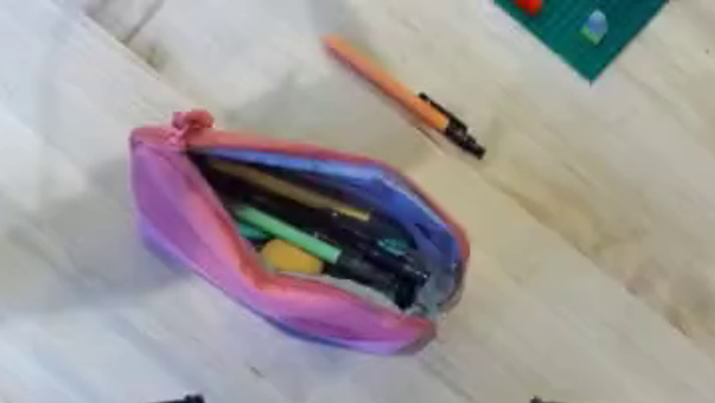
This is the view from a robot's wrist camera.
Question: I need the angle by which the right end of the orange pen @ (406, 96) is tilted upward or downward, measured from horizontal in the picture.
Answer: 35° down

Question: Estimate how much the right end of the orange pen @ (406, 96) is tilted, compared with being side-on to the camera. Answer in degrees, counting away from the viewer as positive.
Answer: -13

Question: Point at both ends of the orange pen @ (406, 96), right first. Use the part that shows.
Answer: (486, 152) and (324, 38)

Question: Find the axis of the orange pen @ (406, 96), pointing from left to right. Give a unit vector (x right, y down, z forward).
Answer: (0.80, 0.57, -0.21)

